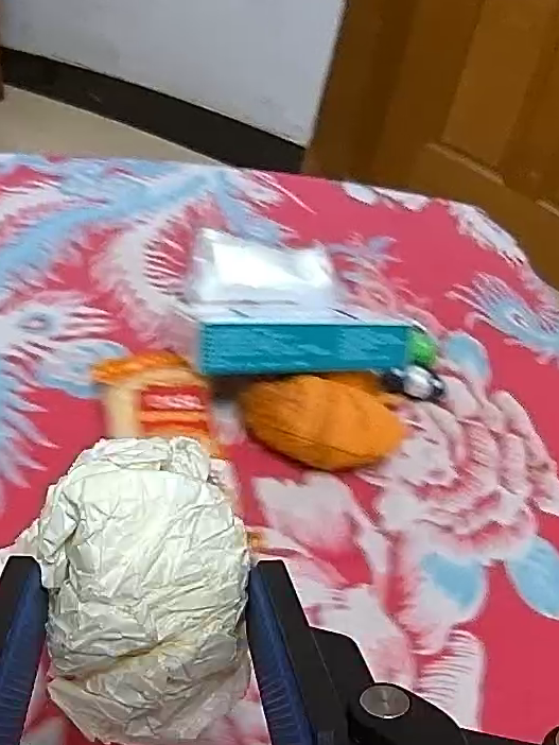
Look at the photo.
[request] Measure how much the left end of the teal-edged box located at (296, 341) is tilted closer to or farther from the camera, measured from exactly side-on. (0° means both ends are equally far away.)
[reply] Closer by 22°
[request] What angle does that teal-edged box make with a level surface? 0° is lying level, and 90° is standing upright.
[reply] 2°
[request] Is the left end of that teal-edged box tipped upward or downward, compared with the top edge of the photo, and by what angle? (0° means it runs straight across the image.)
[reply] 0°
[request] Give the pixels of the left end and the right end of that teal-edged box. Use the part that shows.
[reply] (180, 342) and (412, 341)
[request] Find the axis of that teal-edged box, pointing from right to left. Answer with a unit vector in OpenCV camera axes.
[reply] [-0.94, 0.02, -0.33]
